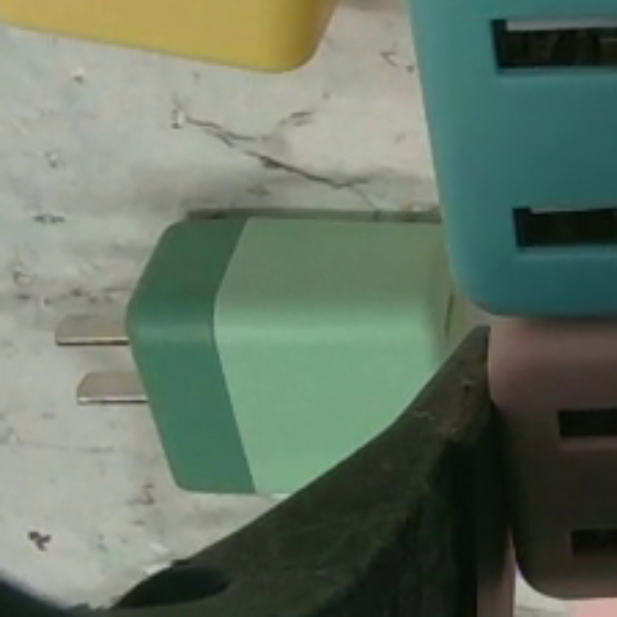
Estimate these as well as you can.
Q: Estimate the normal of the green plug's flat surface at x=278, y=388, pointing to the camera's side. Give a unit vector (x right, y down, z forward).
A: [-0.20, 0.64, -0.75]
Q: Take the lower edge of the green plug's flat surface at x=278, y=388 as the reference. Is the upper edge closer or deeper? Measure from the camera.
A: Closer.
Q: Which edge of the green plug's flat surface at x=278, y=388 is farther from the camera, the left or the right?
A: The left edge.
